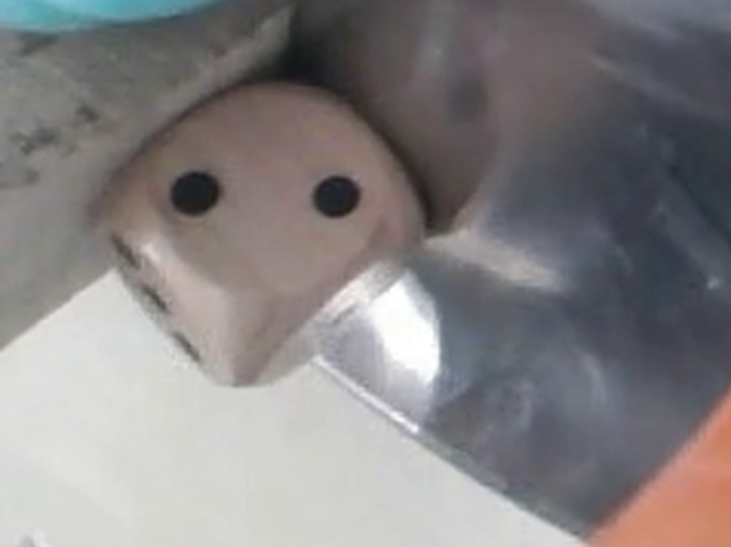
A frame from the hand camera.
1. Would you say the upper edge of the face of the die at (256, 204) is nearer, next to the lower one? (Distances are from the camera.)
no
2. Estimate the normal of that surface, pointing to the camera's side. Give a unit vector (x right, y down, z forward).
x=0.00, y=-0.16, z=-0.99
